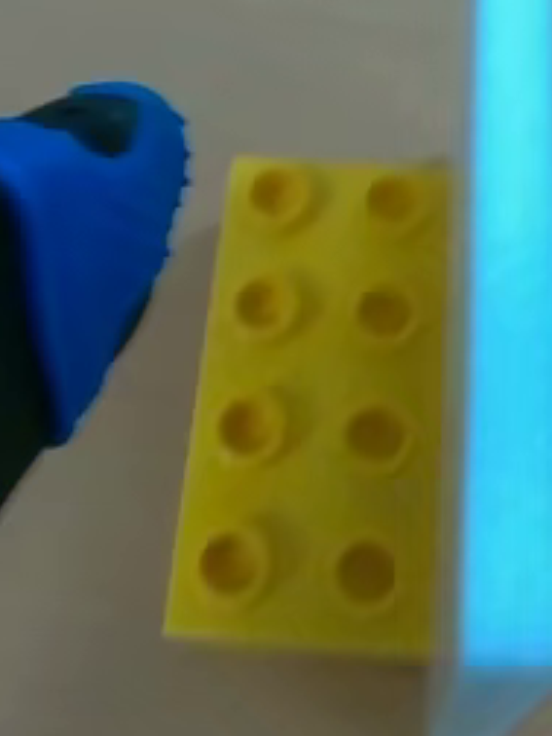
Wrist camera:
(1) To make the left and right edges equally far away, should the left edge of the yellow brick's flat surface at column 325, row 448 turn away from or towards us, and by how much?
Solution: Turn it towards us by 7 degrees.
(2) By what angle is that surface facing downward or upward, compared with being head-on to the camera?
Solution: Up by 10 degrees.
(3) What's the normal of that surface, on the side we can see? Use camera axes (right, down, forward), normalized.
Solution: (-0.16, -0.23, -0.96)
